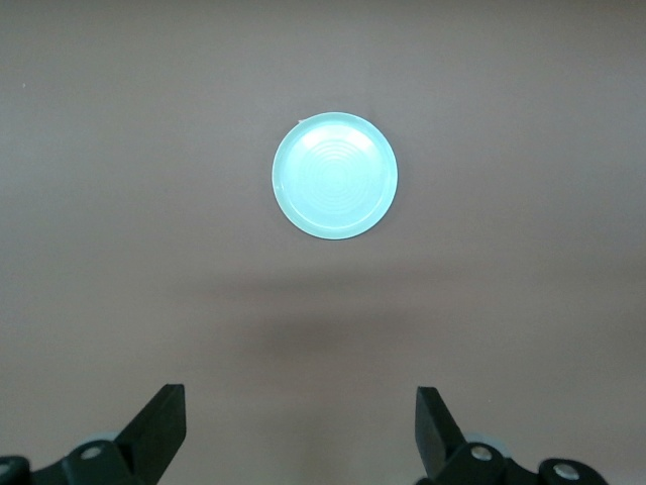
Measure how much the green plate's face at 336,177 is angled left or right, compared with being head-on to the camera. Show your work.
Normal (right, down, forward): (-0.03, 0.12, -0.99)
Result: 0°.
